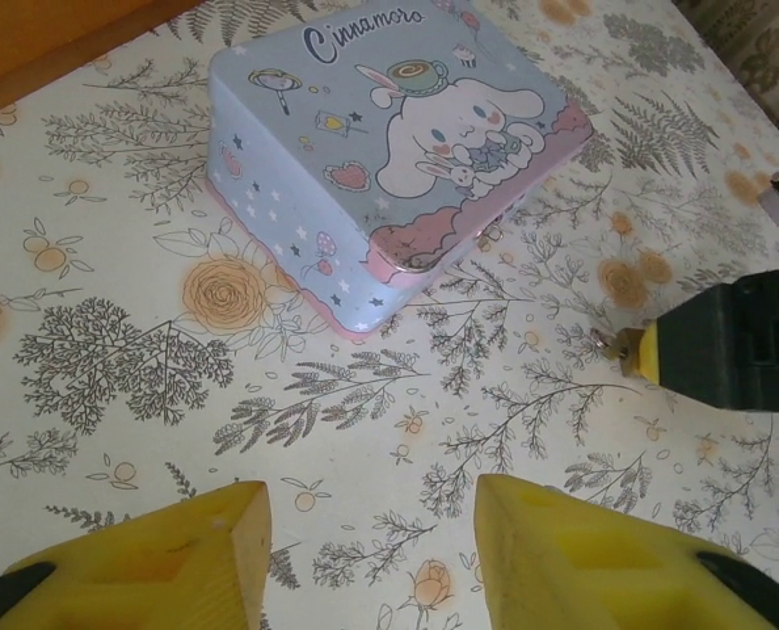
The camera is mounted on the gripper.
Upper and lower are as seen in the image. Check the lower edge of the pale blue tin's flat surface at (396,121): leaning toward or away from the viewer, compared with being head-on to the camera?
Toward

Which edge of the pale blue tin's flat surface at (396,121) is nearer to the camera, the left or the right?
Left

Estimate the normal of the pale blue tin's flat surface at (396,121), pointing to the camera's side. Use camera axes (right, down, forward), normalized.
(0.36, -0.42, -0.83)

